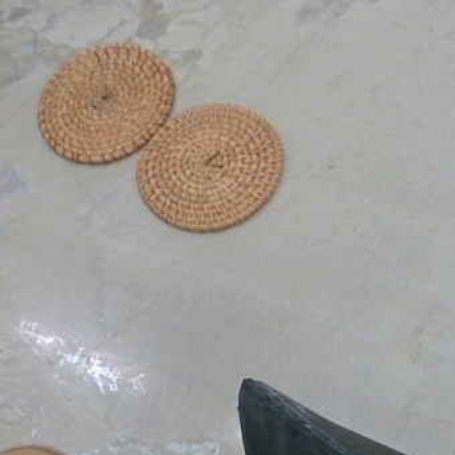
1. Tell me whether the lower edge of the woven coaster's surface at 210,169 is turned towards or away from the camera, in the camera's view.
towards the camera
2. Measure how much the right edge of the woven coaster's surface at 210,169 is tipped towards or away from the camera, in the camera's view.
6 deg towards the camera
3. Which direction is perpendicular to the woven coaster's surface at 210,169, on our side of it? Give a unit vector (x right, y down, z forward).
[-0.05, -0.45, -0.89]
